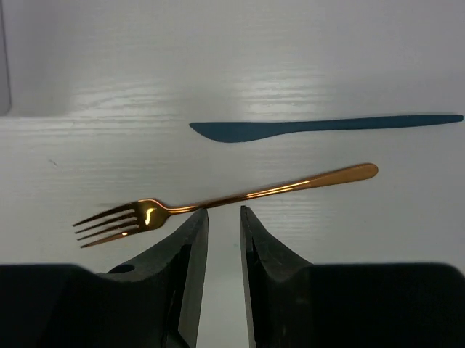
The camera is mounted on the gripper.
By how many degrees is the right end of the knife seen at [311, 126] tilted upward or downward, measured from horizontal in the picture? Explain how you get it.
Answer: Ends: right [463, 117]; left [190, 134]
Result: upward by 4 degrees
